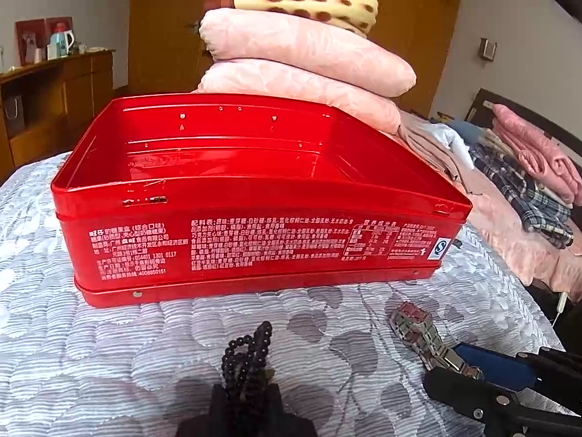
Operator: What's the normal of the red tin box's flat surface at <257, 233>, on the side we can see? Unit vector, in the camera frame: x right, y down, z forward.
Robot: [0.34, 0.54, -0.77]
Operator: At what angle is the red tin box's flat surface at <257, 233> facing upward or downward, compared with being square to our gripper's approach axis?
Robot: down by 37 degrees
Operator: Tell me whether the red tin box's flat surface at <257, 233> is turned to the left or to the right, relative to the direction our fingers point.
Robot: right
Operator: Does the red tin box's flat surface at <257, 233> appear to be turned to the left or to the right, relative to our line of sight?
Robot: right
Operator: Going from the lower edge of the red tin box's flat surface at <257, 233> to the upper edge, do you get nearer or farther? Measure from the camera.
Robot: nearer
